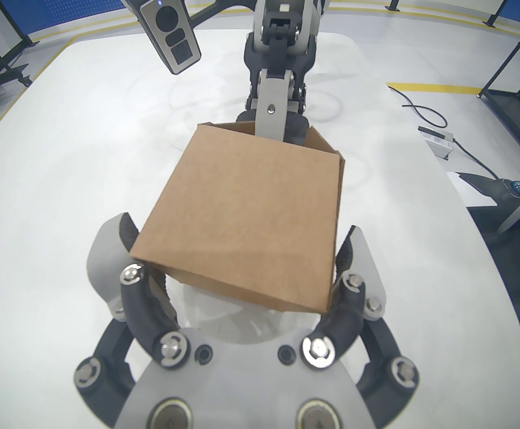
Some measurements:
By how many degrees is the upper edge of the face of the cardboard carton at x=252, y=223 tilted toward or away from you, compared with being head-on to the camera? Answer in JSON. {"direction": "away", "degrees": 23}
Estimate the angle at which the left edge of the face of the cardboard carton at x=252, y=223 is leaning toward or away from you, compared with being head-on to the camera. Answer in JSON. {"direction": "toward", "degrees": 4}
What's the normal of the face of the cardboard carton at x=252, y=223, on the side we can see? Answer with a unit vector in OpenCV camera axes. [0.09, -0.44, -0.89]
